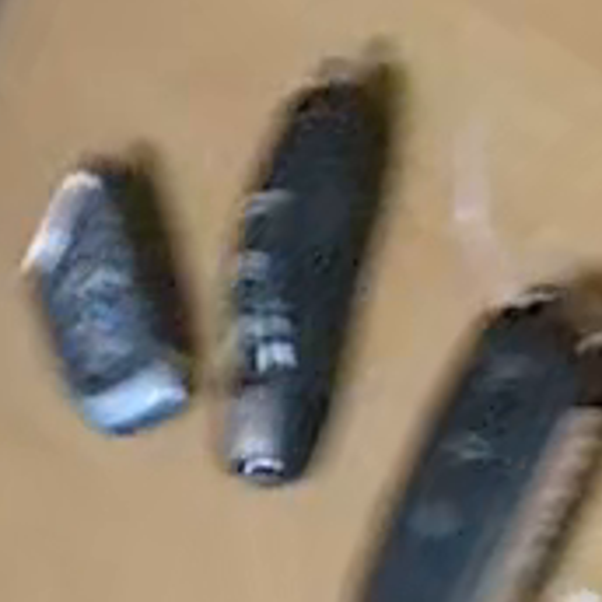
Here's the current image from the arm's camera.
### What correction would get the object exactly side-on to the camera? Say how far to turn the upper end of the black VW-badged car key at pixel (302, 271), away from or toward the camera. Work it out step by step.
Ends: upper (349, 56); lower (256, 482)
Axis, lower to upper (right, down, forward): [0.22, -0.97, 0.08]
Result: Turn it 5 degrees toward the camera.

